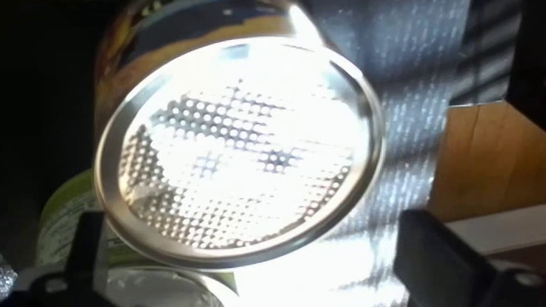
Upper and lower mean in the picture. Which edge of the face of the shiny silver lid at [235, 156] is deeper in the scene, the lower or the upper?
lower
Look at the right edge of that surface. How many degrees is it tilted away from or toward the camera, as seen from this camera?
13 degrees away
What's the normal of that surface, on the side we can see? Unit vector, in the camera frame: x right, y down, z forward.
[0.24, 0.58, -0.78]
